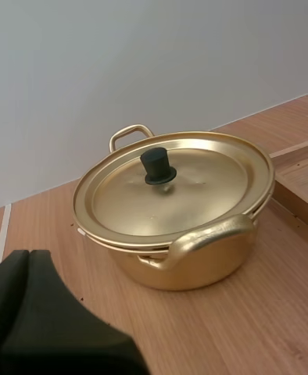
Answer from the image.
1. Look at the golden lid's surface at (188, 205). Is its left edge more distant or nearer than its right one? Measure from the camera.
more distant
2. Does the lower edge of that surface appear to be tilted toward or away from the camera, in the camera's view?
toward the camera
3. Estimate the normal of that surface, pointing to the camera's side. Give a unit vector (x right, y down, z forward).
(-0.23, -0.80, -0.55)
